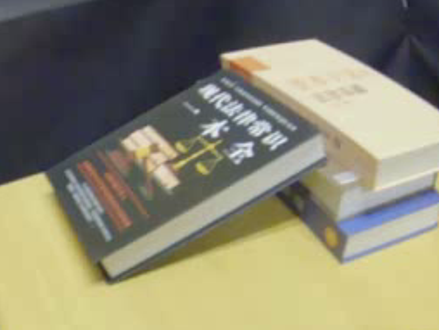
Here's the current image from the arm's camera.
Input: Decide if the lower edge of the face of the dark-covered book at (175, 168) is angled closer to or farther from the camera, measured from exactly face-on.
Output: closer to the camera
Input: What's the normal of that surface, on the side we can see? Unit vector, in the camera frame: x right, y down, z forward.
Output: (-0.26, -0.67, -0.70)
